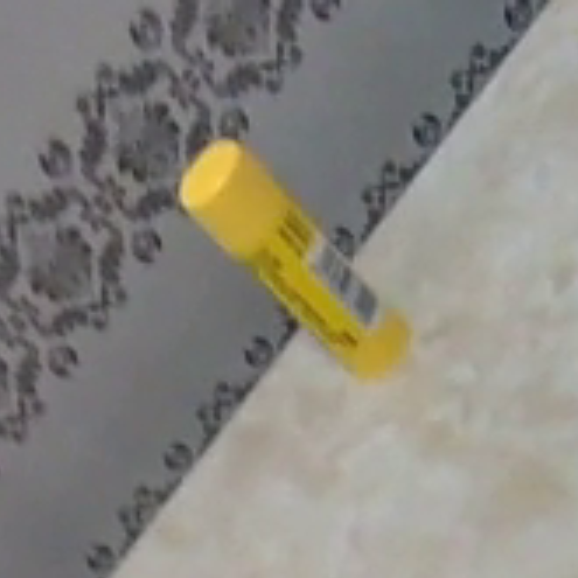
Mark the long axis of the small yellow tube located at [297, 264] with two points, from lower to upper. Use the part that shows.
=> [395, 364] and [197, 161]
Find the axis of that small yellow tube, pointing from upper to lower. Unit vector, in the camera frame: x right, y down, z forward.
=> (0.62, 0.59, 0.52)
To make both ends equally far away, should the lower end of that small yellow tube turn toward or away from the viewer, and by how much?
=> Turn it toward the viewer by 32°.
